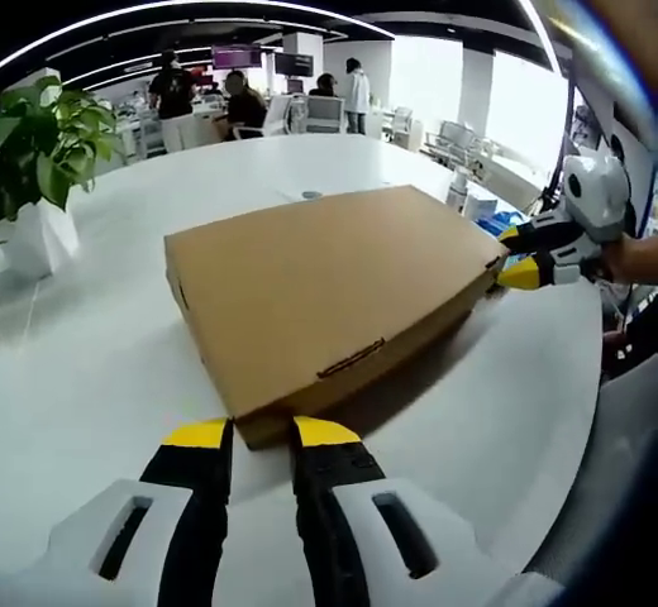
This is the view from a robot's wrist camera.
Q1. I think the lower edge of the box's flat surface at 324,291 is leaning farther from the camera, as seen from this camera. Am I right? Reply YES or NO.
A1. NO

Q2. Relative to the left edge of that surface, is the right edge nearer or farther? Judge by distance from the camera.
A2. Farther

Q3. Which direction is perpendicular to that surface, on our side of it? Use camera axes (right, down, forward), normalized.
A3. x=0.15, y=-0.68, z=-0.72

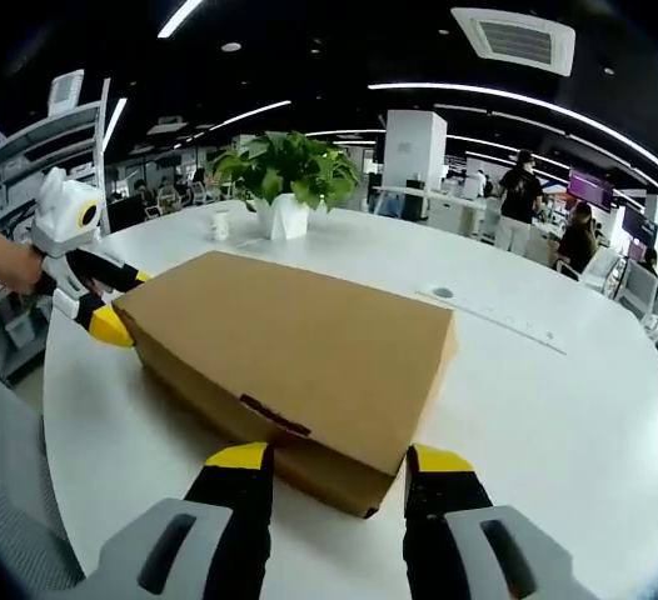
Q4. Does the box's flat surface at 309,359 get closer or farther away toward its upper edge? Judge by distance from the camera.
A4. Farther away

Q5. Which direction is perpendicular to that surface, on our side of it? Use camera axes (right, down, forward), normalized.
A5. x=0.02, y=-0.86, z=-0.51

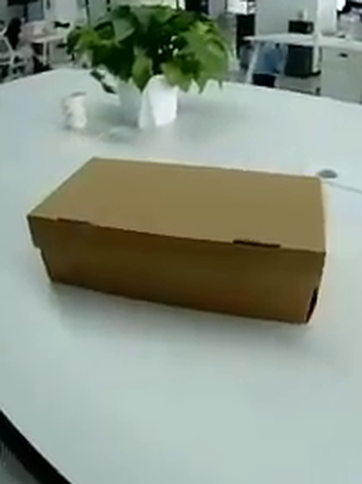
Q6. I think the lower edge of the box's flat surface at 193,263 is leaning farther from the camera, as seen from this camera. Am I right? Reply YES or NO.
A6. YES

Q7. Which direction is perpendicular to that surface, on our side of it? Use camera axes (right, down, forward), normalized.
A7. x=-0.28, y=0.57, z=-0.77

